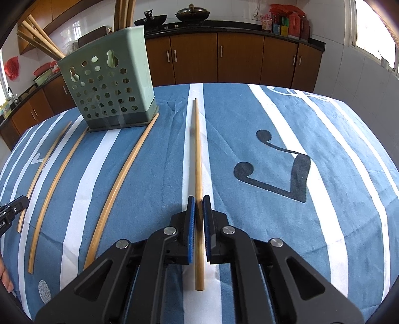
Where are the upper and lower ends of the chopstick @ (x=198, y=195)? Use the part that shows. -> (x=197, y=98) and (x=200, y=290)
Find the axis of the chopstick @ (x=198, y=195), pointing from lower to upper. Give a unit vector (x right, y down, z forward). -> [-0.02, -0.75, 0.66]
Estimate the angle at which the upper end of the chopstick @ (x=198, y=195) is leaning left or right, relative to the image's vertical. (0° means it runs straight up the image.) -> 1° left
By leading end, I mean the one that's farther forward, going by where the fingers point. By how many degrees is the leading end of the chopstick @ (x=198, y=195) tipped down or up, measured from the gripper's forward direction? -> 34° up
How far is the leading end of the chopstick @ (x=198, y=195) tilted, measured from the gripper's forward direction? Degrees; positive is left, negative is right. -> 1
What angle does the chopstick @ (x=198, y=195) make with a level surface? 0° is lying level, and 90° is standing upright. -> 1°
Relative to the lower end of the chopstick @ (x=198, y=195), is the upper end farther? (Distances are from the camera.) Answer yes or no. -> Yes
